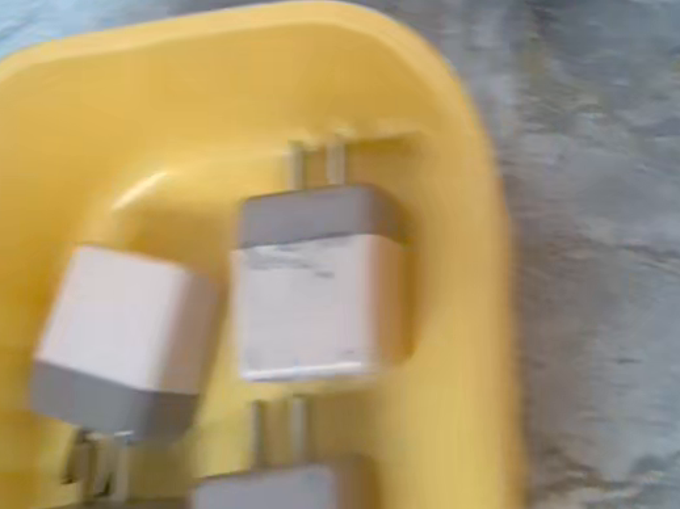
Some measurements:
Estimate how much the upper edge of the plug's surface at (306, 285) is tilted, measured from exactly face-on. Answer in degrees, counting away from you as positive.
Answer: 5
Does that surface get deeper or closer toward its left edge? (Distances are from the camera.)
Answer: Deeper
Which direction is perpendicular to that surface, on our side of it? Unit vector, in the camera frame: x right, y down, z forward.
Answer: [-0.44, -0.10, -0.89]
